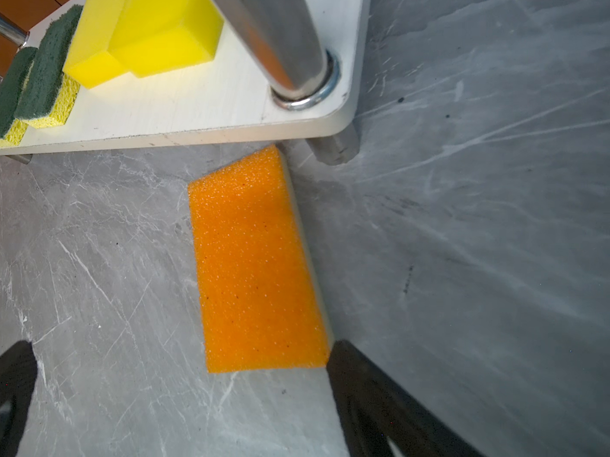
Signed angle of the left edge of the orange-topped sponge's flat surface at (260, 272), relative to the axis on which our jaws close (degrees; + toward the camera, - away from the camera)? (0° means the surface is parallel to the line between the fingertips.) -38
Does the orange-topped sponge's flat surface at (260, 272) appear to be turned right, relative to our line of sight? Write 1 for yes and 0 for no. 0
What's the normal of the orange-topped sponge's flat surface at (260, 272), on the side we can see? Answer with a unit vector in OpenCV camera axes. x=-0.28, y=-0.21, z=-0.94
